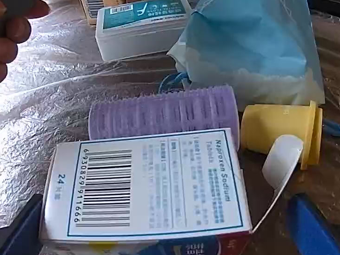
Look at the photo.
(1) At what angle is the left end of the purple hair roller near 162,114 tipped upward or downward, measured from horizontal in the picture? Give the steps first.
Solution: Ends: left 87,125; right 237,103
Result: downward by 8 degrees
